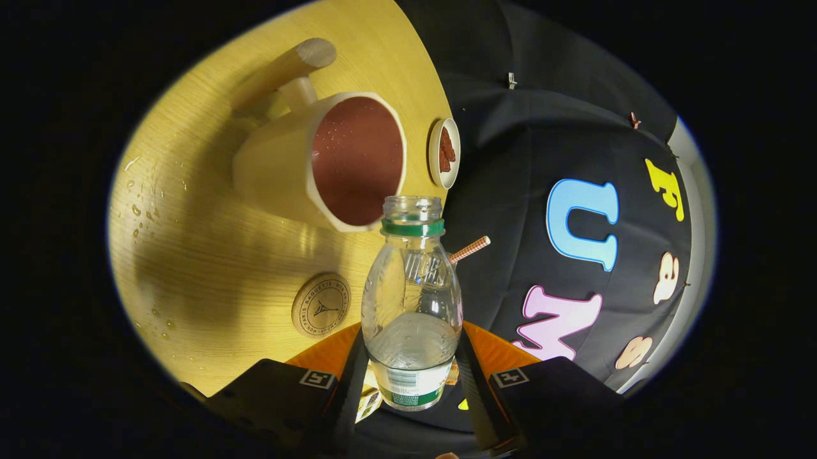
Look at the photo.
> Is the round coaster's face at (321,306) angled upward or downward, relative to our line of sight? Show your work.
Normal (right, down, forward): (0.90, 0.08, -0.43)
Result: down
